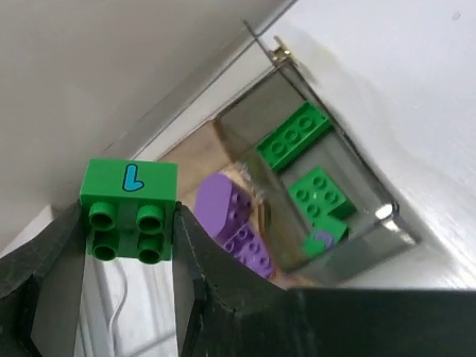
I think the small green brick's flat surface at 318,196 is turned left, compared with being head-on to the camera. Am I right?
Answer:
Yes
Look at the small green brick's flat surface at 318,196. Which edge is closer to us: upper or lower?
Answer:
The lower edge
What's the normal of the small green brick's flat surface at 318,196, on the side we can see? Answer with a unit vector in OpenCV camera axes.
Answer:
[-0.56, -0.44, -0.70]
